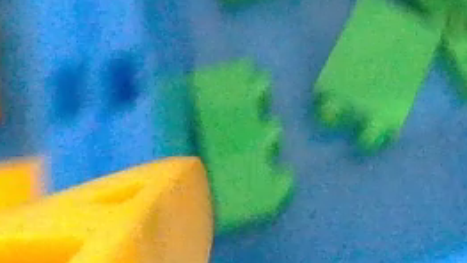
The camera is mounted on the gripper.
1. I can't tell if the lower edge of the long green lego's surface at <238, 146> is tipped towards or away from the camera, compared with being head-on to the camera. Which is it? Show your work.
Normal (right, down, forward): [-0.07, -0.19, -0.98]
Result: towards the camera
